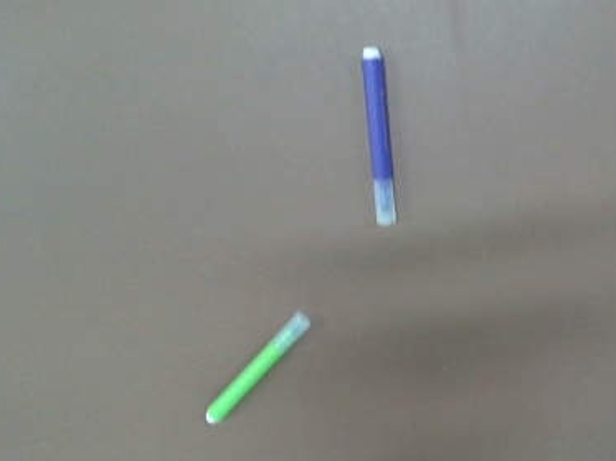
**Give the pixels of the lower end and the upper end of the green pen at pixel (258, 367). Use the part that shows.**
(208, 422) and (306, 316)

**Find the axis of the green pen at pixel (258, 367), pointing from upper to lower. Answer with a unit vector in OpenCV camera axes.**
(-0.63, 0.72, 0.30)

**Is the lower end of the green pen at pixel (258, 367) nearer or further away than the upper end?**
further away

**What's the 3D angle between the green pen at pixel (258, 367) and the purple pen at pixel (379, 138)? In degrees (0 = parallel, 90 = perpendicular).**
46°

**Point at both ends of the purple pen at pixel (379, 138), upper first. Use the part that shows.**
(371, 46) and (387, 225)

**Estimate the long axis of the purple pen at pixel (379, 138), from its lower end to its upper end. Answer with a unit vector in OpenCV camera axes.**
(-0.12, -0.96, -0.25)

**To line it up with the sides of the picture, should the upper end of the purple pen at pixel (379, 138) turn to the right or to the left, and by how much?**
turn it to the right by 5°

